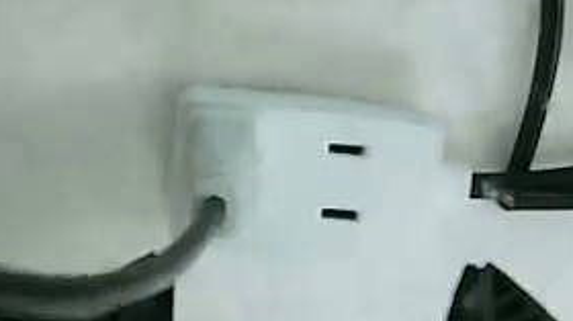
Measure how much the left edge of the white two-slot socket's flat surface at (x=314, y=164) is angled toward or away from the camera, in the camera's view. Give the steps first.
Normal (right, down, forward): x=0.10, y=0.16, z=-0.98
Result: 7 degrees toward the camera
